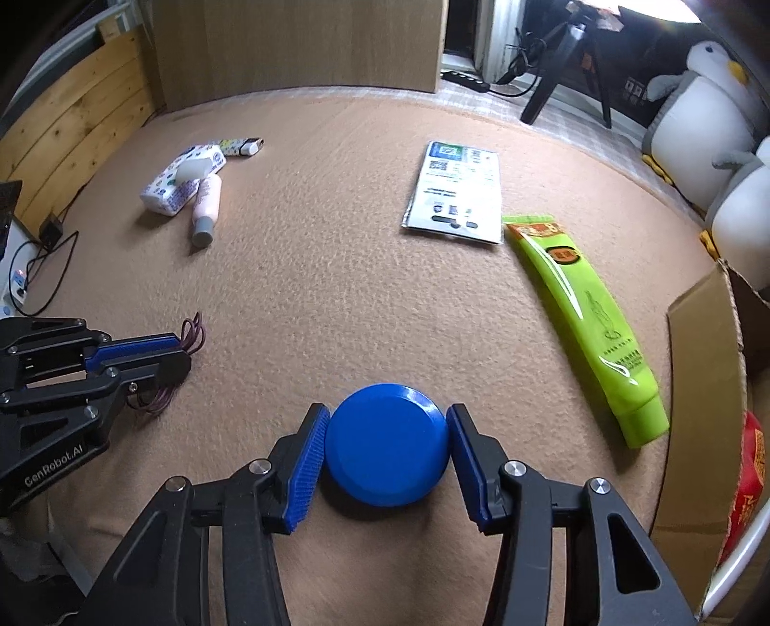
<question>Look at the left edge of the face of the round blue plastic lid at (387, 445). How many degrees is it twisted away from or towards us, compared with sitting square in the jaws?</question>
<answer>3 degrees away.</answer>
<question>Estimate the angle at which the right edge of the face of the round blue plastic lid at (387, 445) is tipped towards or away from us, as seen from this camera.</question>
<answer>2 degrees towards.</answer>
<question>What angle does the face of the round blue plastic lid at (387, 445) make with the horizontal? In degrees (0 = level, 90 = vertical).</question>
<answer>6 degrees.</answer>
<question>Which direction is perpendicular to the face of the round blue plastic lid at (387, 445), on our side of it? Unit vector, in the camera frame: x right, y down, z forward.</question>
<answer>x=-0.05, y=-0.35, z=-0.93</answer>
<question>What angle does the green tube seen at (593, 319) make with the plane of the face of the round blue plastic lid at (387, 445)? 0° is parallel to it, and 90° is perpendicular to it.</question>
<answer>11 degrees.</answer>
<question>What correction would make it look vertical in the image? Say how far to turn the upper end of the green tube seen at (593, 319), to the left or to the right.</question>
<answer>Turn it 28 degrees right.</answer>
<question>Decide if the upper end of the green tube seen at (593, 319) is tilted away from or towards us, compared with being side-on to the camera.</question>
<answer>Away.</answer>
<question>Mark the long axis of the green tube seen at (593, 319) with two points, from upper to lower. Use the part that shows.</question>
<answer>(518, 204) and (644, 444)</answer>
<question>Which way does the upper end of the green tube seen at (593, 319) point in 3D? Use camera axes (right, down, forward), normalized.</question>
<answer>x=-0.22, y=-0.82, z=0.53</answer>
